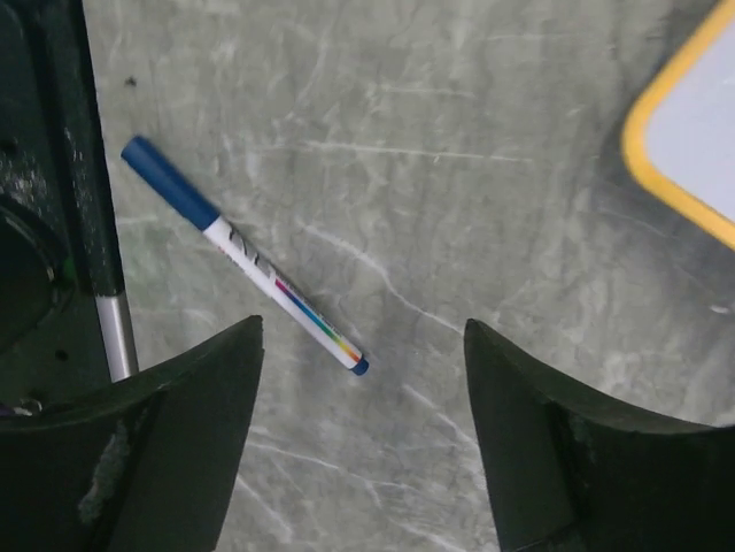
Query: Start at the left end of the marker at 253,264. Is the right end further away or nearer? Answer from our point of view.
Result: Further away
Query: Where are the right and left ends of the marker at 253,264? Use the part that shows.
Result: 364,372 and 127,142
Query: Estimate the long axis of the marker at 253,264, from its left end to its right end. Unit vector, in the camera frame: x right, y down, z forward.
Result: [0.62, 0.68, 0.39]
